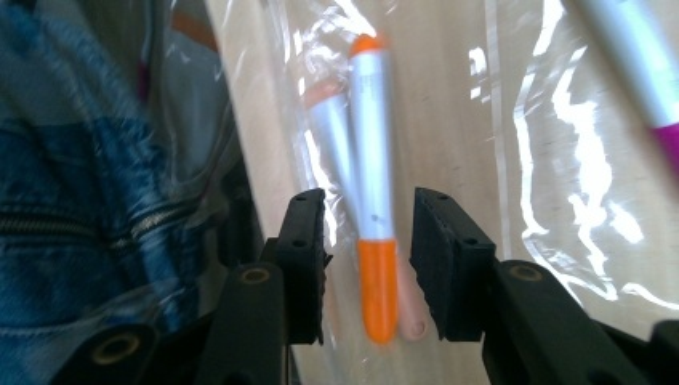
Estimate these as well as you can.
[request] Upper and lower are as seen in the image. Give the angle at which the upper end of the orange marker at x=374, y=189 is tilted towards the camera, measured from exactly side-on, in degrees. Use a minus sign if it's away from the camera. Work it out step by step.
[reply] Ends: upper x=368, y=35; lower x=381, y=342
Axis, lower to upper (right, down, forward): [-0.05, -1.00, -0.08]
Result: 5
